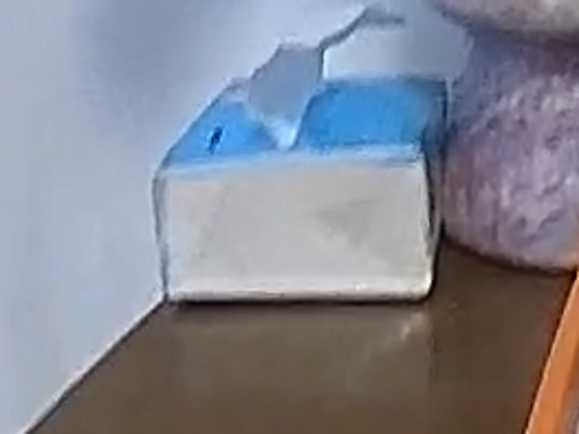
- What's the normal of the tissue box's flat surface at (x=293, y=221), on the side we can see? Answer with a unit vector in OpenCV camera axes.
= x=-0.13, y=0.28, z=-0.95
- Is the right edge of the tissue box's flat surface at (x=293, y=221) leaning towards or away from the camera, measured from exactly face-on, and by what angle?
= 8° towards
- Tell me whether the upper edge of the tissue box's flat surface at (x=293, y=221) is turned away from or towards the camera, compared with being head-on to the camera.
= Towards
